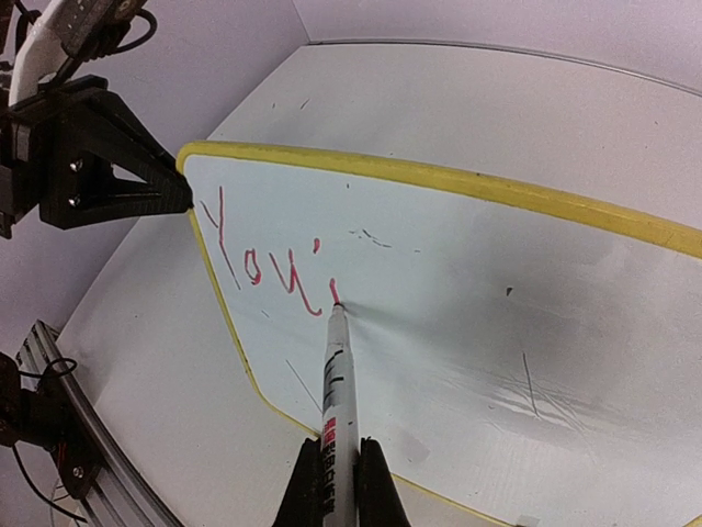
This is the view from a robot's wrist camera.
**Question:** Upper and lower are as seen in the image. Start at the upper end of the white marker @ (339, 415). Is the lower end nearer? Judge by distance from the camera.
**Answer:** yep

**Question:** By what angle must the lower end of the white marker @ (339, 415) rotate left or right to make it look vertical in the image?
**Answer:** 0°

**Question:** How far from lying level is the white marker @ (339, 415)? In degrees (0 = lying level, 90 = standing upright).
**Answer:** 31°

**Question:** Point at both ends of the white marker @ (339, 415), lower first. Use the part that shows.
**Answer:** (338, 526) and (339, 304)

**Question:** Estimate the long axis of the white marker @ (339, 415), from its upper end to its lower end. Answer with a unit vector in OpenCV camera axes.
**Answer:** [0.02, 0.40, -0.92]

